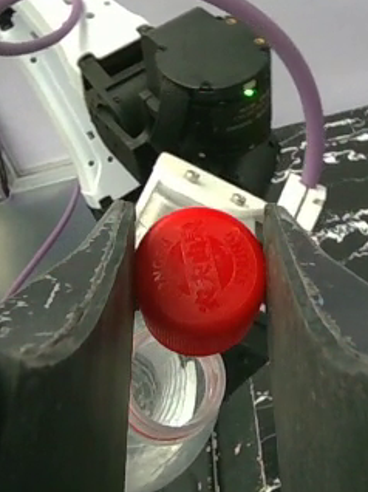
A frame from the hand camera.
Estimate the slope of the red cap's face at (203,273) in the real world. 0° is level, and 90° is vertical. 32°
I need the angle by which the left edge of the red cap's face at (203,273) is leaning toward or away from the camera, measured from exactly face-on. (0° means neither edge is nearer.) 1° toward the camera
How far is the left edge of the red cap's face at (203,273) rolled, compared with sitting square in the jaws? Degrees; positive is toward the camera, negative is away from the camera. 3
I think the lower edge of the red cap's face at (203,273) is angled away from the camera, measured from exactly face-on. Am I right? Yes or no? no
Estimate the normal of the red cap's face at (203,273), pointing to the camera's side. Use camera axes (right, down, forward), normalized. x=-0.01, y=-0.30, z=-0.96
